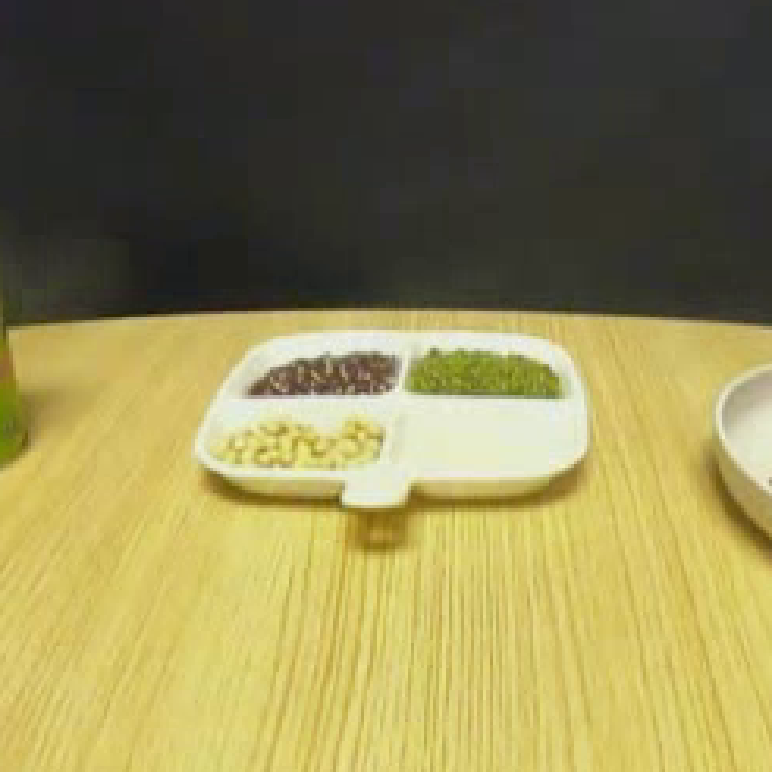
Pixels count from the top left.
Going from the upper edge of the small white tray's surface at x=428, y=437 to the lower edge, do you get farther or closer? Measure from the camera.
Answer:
closer
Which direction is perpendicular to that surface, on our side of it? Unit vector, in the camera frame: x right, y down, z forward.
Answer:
[-0.04, -0.92, -0.39]
